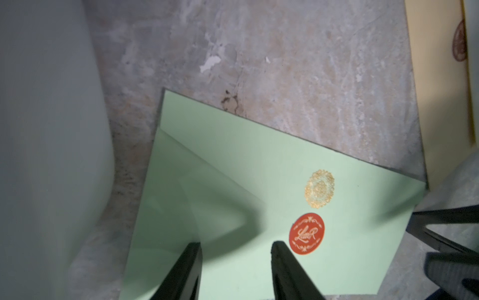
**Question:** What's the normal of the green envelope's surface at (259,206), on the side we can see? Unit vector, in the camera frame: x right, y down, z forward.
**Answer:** (0.31, 0.18, -0.93)

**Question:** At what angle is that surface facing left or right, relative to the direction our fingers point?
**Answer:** 18 degrees right.

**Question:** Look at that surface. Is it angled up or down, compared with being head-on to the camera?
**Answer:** Down.

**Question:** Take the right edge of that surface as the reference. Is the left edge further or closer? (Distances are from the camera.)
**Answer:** Closer.

